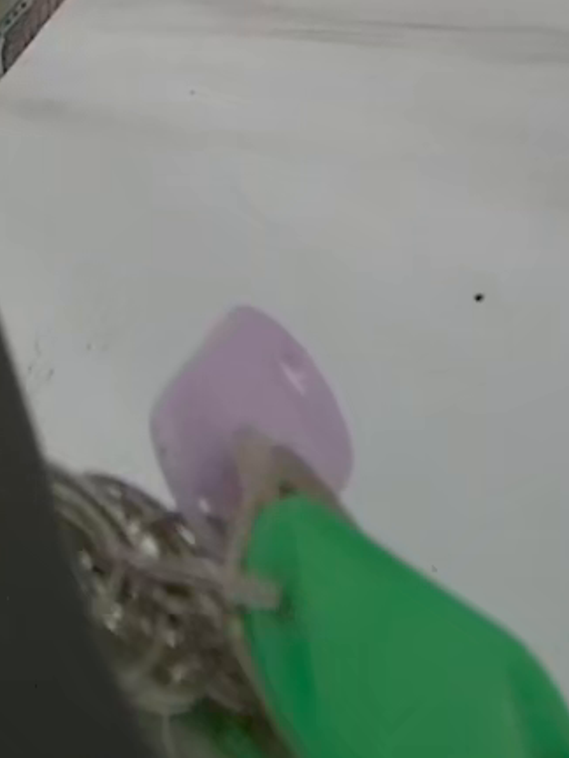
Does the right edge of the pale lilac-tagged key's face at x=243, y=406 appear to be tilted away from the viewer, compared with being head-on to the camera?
no
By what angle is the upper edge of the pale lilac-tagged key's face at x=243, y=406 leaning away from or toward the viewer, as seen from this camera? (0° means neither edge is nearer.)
away from the viewer by 26°
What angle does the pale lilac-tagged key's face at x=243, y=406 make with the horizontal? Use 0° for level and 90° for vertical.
0°
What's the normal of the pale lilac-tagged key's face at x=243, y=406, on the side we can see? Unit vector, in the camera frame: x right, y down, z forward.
[-0.47, -0.39, -0.79]
